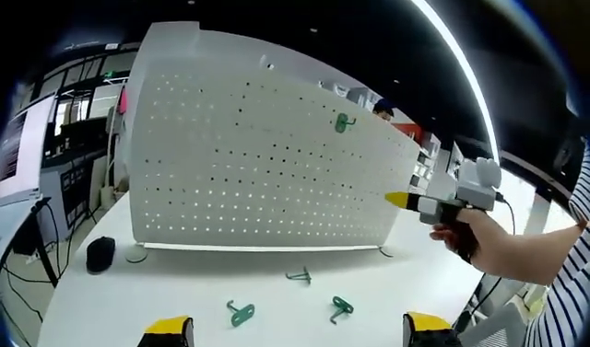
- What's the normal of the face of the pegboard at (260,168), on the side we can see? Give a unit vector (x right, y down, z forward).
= [0.38, 0.23, -0.90]
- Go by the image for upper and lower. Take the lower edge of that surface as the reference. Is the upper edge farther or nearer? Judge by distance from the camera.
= nearer
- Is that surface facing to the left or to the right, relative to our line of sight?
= right
